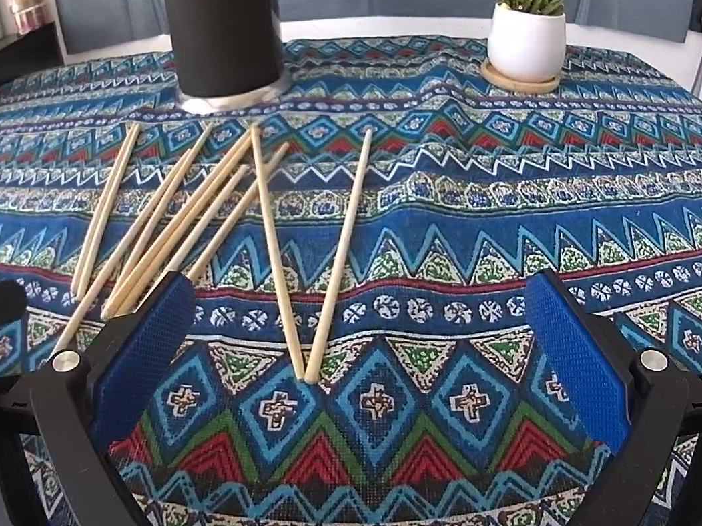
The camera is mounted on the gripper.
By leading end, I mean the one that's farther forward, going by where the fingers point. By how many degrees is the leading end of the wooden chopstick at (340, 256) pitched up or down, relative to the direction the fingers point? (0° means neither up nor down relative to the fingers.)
17° up.
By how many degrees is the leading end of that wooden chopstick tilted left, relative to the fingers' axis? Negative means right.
-9
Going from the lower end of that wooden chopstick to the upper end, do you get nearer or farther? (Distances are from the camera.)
Farther.
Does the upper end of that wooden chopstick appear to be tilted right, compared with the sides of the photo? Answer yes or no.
Yes.
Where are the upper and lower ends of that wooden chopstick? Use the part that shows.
(371, 128) and (310, 383)
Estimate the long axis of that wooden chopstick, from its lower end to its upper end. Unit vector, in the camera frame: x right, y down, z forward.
[0.15, -0.72, 0.68]
